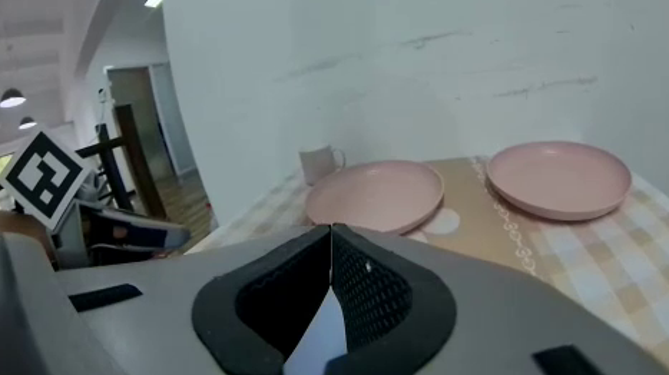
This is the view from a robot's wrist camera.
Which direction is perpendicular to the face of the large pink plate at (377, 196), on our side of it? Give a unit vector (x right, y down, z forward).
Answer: [-0.21, -0.87, -0.45]
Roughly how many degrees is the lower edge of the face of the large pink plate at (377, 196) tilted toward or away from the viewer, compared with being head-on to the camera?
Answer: 58° toward
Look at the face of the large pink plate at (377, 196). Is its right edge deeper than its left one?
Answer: No
